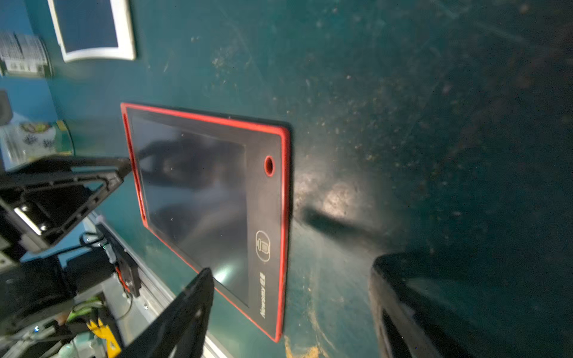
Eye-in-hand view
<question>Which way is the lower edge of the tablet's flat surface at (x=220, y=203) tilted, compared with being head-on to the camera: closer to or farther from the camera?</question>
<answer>Farther from the camera</answer>
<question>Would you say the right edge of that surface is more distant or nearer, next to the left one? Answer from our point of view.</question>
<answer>Nearer</answer>
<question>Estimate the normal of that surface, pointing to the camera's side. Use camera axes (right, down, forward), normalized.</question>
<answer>(-0.57, 0.26, -0.78)</answer>
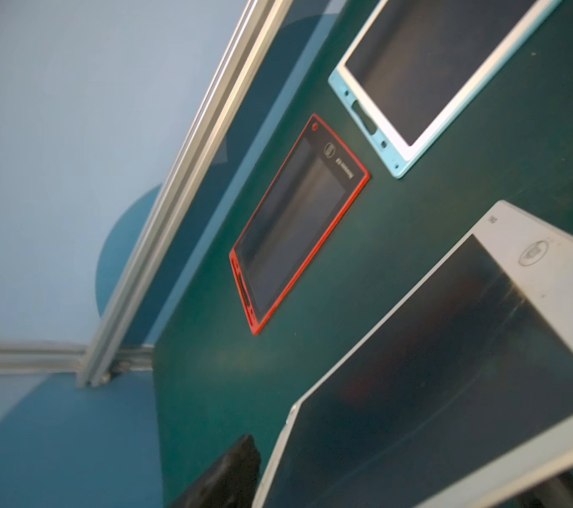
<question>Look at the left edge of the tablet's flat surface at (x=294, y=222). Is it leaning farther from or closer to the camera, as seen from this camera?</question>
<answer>Farther from the camera</answer>
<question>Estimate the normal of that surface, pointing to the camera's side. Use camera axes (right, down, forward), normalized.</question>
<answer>(-0.81, -0.23, -0.54)</answer>
